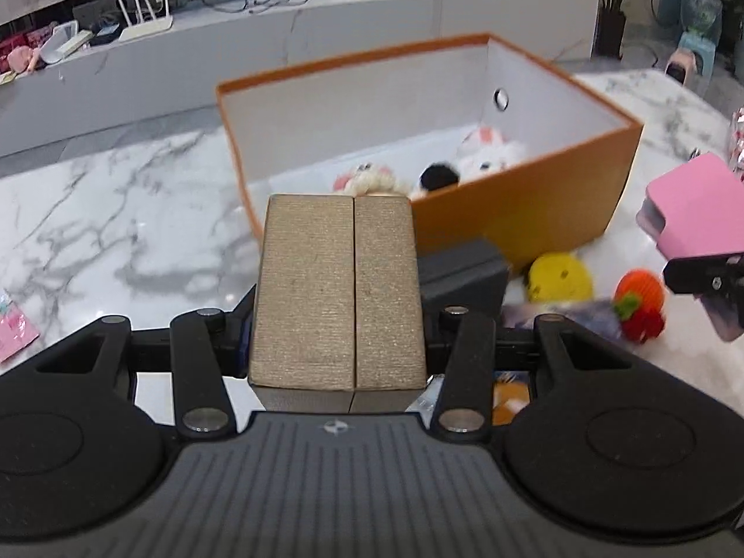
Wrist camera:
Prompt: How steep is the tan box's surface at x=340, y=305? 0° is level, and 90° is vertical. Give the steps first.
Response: Normal (right, down, forward): (0.07, -0.46, -0.89)
Up: (-0.02, -0.63, -0.77)
Result: 13°

